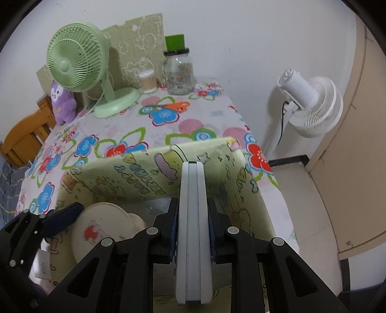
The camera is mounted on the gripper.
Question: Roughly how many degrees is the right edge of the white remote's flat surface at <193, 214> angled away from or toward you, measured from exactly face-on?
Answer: away from me by 1°

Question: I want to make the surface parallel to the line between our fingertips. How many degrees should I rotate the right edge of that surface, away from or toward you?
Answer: 0°

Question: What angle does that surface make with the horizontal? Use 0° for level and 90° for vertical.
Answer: 15°

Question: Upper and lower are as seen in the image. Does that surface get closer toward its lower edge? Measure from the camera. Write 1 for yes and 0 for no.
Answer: 1

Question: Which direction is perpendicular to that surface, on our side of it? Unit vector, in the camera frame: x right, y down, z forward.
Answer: [0.01, -0.82, -0.57]

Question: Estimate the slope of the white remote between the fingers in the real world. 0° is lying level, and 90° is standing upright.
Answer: 16°

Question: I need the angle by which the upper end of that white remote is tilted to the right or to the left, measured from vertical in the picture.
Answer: to the left by 2°

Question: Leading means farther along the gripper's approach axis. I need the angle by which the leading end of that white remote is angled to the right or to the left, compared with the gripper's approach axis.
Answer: to the left by 1°

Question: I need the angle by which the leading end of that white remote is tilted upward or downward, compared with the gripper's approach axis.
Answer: upward by 22°

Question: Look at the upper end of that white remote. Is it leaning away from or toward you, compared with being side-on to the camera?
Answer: away from me

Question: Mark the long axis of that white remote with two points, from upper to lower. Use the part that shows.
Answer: <191, 161> and <195, 304>

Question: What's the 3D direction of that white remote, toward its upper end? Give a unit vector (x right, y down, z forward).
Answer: [-0.03, -0.56, 0.83]

